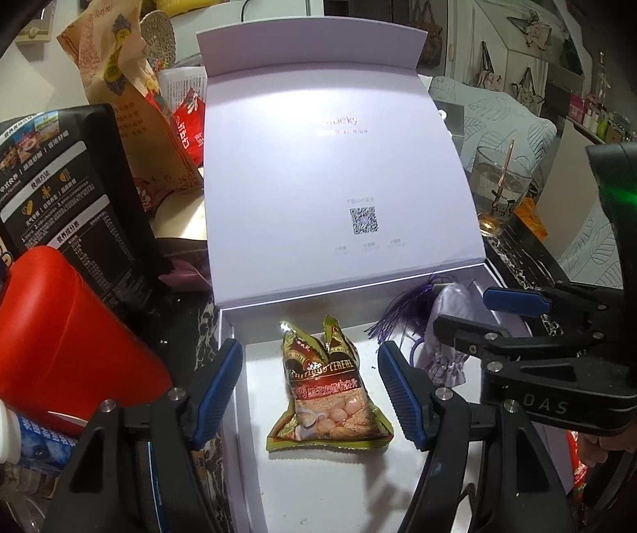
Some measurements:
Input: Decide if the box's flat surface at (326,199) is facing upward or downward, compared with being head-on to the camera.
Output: Upward.
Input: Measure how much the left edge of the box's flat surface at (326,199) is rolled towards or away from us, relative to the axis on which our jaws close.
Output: 3 degrees towards us.
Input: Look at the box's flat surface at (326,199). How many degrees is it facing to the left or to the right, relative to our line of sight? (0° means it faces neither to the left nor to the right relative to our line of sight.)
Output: 8 degrees to the right.
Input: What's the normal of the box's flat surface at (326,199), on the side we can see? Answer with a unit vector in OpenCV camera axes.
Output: [0.10, -0.10, -0.99]
